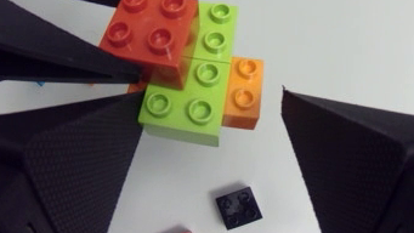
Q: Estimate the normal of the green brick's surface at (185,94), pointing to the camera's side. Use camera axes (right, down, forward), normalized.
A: (-0.04, -0.28, -0.96)
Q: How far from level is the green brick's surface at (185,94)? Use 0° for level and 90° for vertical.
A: 7 deg.
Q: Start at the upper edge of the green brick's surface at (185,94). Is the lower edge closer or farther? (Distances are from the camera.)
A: Closer.
